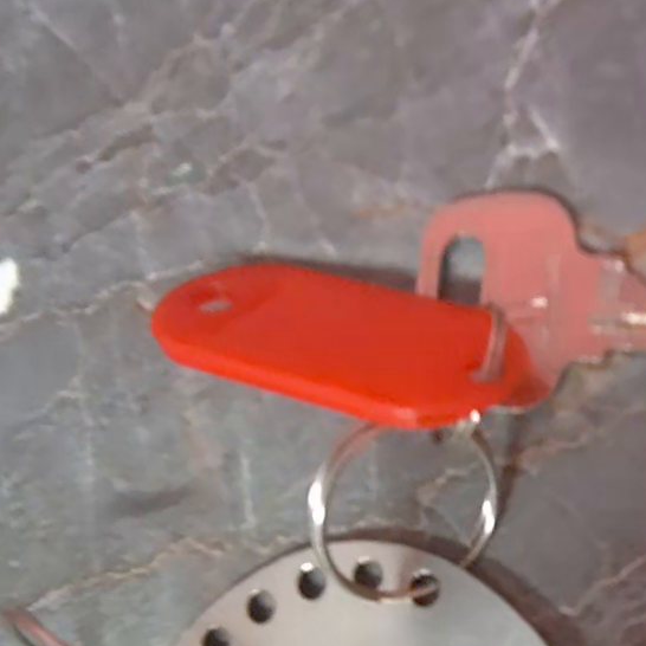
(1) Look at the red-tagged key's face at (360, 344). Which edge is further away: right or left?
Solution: Left.
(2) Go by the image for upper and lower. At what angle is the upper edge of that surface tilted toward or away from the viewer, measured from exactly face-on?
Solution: Away by 58°.
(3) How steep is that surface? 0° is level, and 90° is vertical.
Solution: 42°.
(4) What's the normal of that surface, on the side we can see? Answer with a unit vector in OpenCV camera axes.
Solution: (-0.18, -0.84, -0.50)
